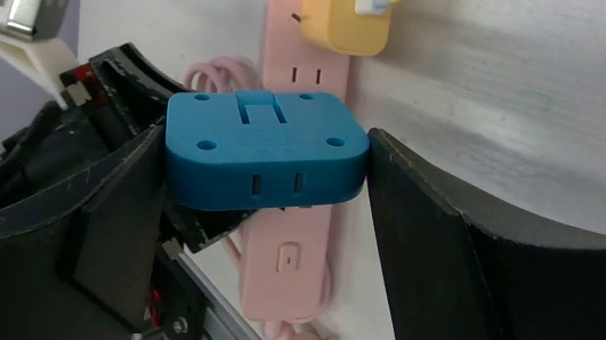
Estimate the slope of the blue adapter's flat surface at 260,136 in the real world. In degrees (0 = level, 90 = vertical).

81°

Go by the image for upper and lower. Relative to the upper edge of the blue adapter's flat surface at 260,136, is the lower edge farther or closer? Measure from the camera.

closer

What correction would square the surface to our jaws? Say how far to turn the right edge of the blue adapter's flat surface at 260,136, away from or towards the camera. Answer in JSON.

{"turn": "towards", "degrees": 4}

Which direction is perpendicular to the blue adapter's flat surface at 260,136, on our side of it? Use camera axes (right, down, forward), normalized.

x=0.09, y=-0.84, z=-0.54

